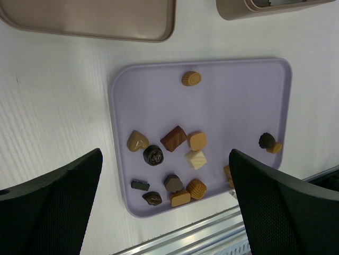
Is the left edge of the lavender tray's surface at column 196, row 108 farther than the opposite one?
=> No
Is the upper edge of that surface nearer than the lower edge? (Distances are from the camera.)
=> Yes
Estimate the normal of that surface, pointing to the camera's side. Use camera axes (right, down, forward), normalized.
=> (0.39, 0.25, -0.89)
